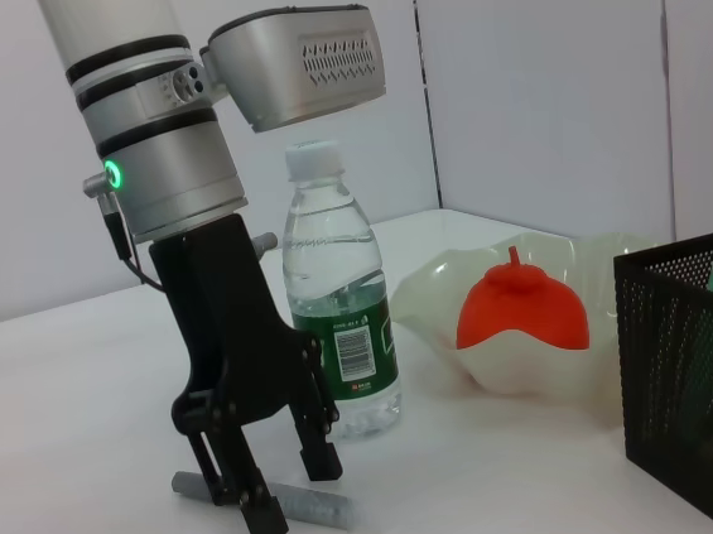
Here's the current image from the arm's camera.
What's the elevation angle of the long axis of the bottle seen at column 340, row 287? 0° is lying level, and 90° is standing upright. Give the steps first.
Ends: lower column 375, row 434; upper column 305, row 143
Axis, upper to lower (right, down, forward): (0.23, 0.96, 0.14)
Up: (-0.15, -0.95, -0.28)
Result: 81°.
